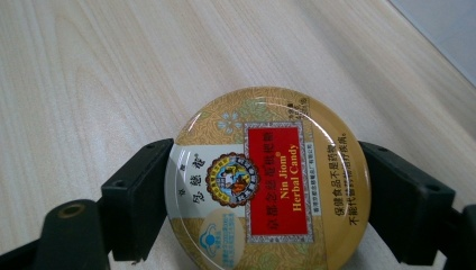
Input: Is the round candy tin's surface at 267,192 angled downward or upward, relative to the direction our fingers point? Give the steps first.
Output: Normal (right, down, forward): [-0.02, -0.29, -0.96]
Fingers: [-0.01, -0.31, 0.95]
Result: Up
